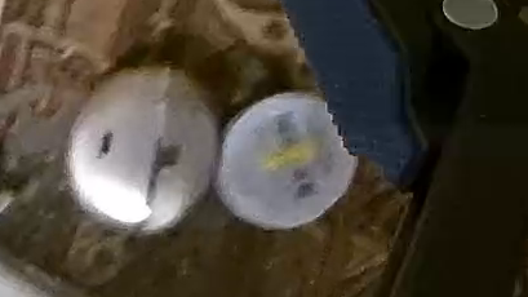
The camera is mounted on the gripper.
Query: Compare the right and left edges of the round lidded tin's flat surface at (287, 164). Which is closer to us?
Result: Left.
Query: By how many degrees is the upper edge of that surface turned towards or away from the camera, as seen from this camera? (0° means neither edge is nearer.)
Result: Away by 3°.
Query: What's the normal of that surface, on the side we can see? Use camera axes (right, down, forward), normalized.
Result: (0.18, -0.07, -0.98)
